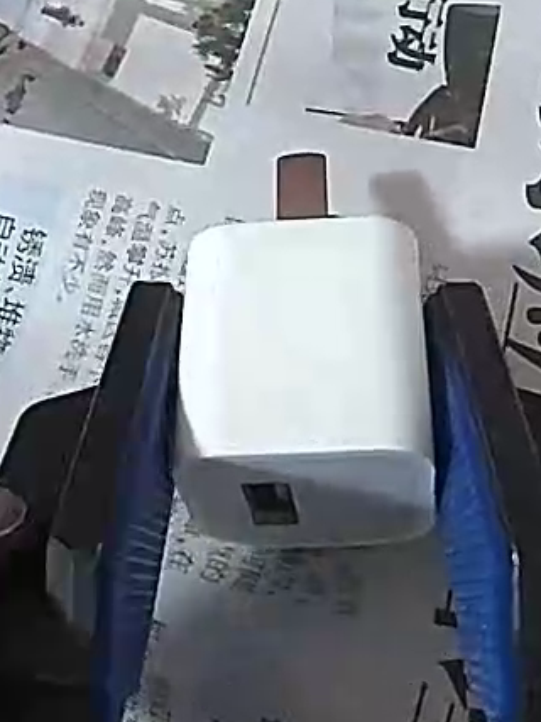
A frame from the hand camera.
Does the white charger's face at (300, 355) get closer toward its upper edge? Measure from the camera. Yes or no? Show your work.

Normal (right, down, forward): x=-0.13, y=-0.45, z=-0.88
Result: No.

